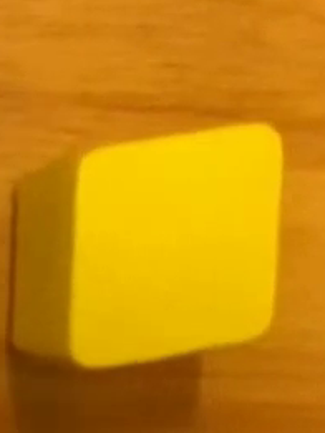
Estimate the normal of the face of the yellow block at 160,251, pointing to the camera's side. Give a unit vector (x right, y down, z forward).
x=0.19, y=-0.06, z=-0.98
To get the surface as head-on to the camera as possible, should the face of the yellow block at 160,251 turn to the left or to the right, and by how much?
Turn it to the left by 11°.
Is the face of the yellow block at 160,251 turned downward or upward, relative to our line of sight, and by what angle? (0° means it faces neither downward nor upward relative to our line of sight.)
Upward by 2°.
